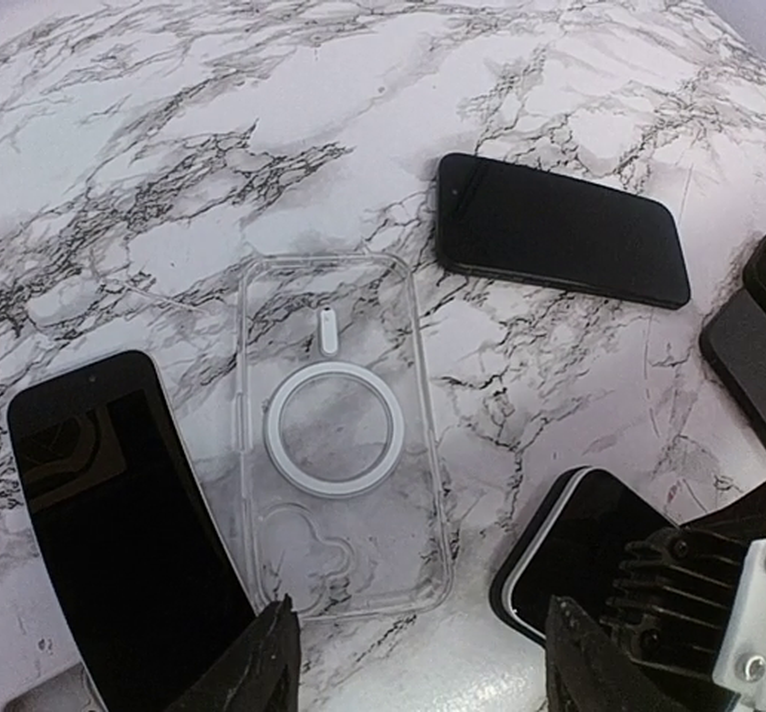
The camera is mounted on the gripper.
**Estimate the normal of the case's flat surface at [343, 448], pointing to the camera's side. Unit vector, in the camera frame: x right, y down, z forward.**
[0.11, -0.35, -0.93]

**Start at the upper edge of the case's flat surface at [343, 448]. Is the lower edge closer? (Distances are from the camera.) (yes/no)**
yes

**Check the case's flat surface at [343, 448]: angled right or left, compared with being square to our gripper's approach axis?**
right

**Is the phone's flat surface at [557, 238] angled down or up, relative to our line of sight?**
up

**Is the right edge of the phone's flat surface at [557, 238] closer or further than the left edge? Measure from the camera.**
further

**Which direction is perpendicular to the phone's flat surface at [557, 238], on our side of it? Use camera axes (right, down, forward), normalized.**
[0.13, -0.32, -0.94]

